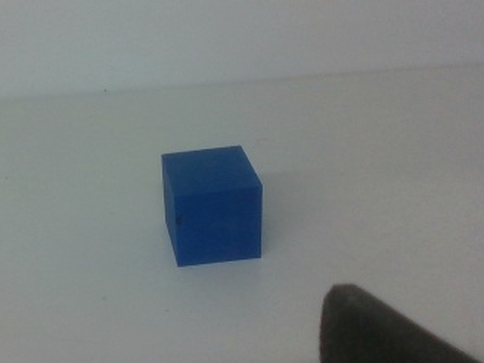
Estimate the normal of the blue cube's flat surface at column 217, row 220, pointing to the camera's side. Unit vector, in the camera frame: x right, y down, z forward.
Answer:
(0.18, 0.57, -0.80)
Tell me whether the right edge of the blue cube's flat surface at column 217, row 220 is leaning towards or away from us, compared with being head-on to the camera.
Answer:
Away from us.
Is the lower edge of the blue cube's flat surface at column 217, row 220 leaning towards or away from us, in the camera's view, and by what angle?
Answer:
39° away from us.
